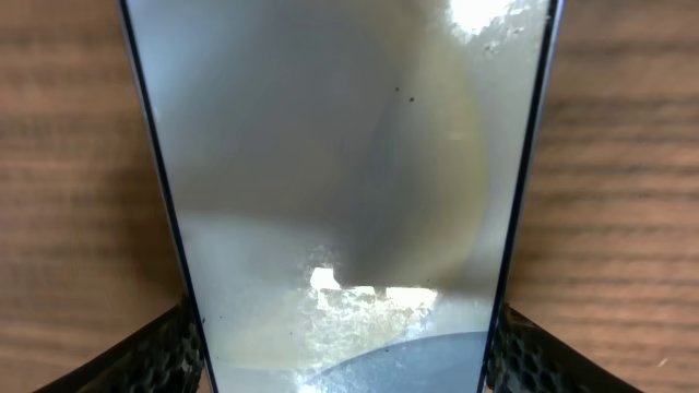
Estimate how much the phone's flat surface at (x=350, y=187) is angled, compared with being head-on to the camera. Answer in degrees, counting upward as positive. -19
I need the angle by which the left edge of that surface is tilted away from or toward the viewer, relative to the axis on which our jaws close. 1 deg away.
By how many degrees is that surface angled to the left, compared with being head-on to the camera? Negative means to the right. 2
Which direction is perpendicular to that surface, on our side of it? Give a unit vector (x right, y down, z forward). (-0.03, 0.35, -0.94)
